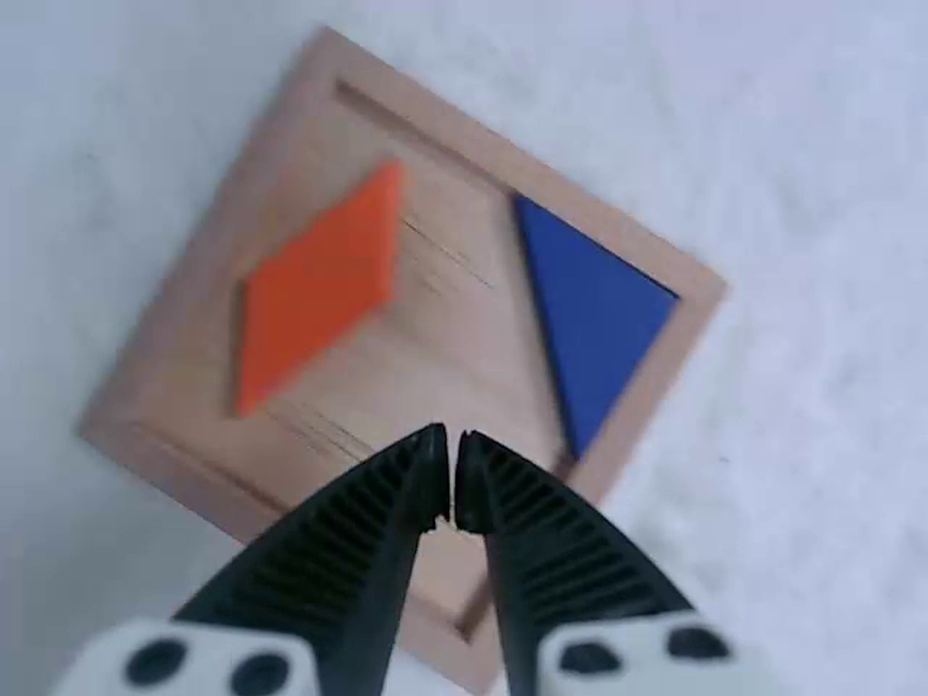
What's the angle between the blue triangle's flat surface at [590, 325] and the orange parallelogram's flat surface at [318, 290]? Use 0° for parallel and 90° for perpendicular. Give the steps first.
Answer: Normal (right, down, forward): (-0.11, 0.04, -0.99)
Other normal: (0.01, -0.02, -1.00)
Result: 8°
